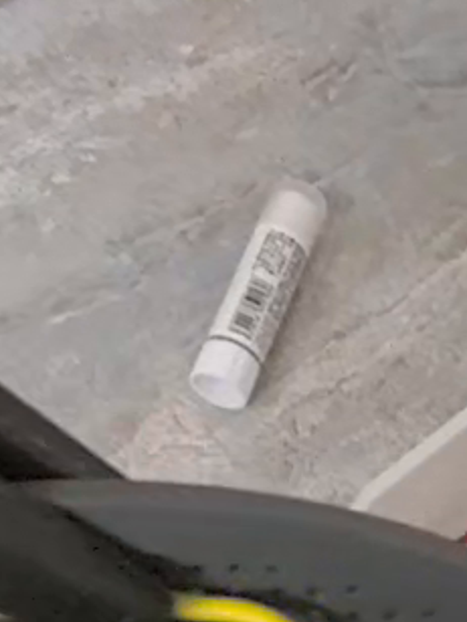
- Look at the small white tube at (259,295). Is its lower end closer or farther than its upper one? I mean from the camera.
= Closer
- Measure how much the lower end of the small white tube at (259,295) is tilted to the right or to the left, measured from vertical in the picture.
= 23 degrees to the left
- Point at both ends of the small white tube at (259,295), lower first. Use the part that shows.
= (211,406) and (307,184)
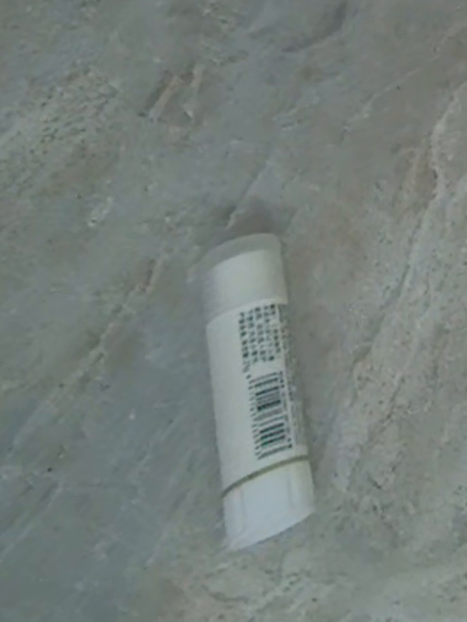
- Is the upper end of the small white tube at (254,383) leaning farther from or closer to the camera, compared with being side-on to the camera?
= Farther from the camera
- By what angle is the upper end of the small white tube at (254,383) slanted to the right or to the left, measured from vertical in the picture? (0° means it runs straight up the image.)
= 9 degrees to the left
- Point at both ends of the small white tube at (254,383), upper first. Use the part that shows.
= (232,240) and (276,534)
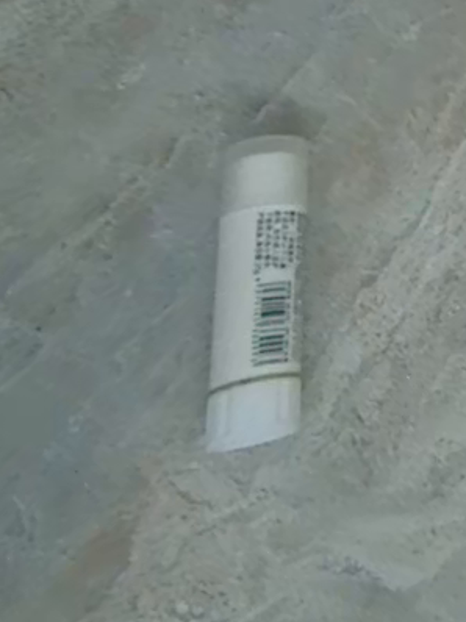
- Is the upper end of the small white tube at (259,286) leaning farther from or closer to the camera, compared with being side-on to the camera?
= Farther from the camera
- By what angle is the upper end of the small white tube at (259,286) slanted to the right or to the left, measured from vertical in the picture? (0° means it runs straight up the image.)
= 4 degrees to the right
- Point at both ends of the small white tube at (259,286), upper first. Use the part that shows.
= (269,136) and (248,446)
